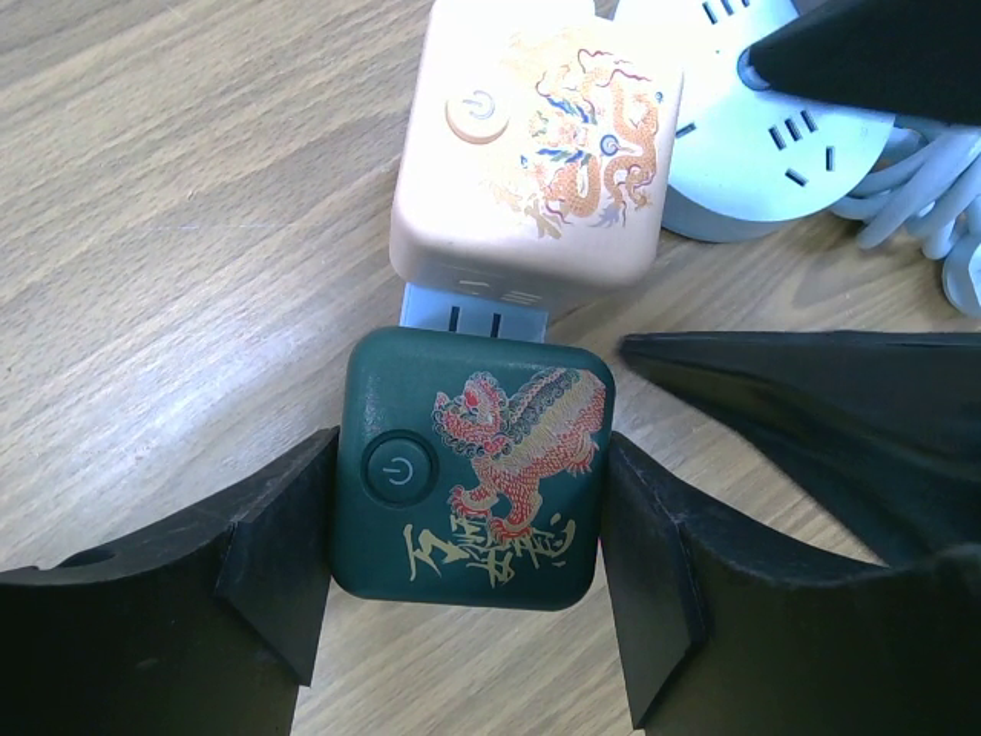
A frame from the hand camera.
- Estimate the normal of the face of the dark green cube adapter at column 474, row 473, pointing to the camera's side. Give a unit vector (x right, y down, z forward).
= (0.08, -0.03, -1.00)
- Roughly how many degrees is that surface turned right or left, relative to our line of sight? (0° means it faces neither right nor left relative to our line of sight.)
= 3° right
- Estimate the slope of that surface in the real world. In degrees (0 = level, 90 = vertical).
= 6°
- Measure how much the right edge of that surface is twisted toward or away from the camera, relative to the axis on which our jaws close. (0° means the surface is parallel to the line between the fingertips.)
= 5° away
